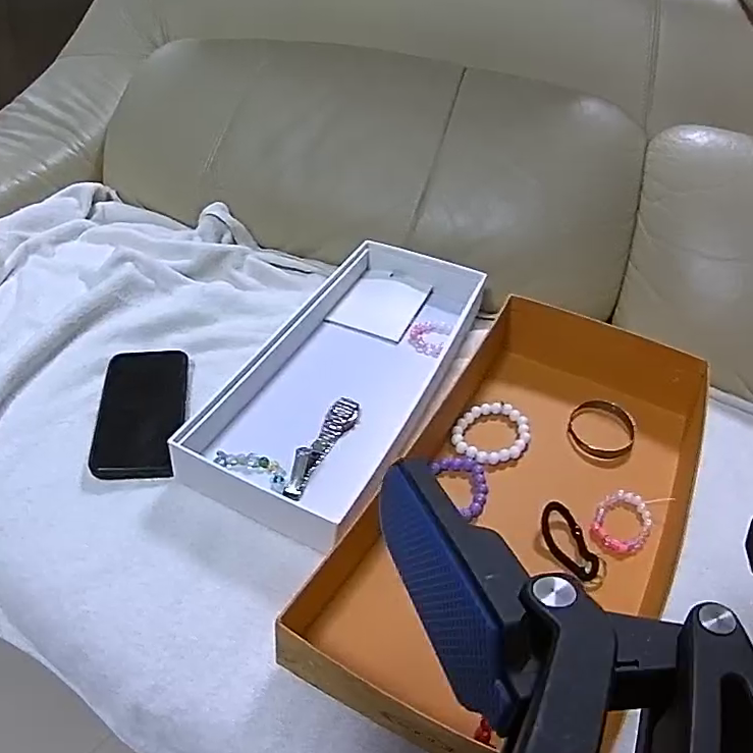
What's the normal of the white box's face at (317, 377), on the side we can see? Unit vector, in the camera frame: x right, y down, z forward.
x=0.09, y=-0.75, z=-0.65
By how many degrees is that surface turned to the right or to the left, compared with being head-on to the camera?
3 degrees to the right
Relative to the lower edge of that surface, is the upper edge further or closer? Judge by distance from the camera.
further
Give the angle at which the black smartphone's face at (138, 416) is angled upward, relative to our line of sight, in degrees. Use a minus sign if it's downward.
45
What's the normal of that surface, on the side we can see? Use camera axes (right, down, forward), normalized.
x=0.13, y=-0.75, z=-0.65
